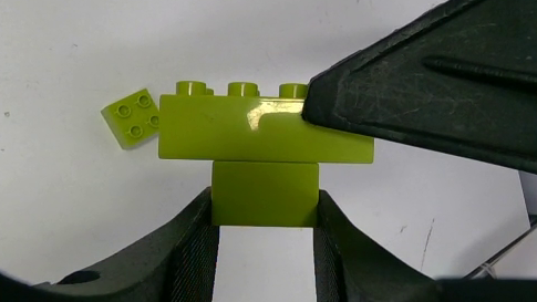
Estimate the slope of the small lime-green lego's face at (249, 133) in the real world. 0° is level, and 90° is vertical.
32°.
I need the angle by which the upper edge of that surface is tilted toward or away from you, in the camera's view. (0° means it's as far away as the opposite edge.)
Toward me by 1°.
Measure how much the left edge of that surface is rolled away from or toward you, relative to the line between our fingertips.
Toward me by 4°.
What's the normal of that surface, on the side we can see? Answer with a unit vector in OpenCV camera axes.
x=0.03, y=0.07, z=-1.00
